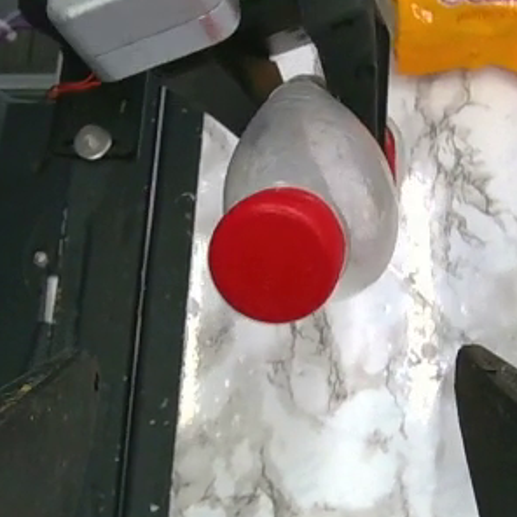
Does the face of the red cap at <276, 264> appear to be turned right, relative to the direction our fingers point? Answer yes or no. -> no
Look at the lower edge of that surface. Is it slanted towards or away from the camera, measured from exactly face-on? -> away
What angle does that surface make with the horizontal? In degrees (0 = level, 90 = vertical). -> 34 degrees
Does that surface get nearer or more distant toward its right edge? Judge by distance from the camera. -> nearer
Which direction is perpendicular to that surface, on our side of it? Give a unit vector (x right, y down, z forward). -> (-0.26, 0.24, -0.94)
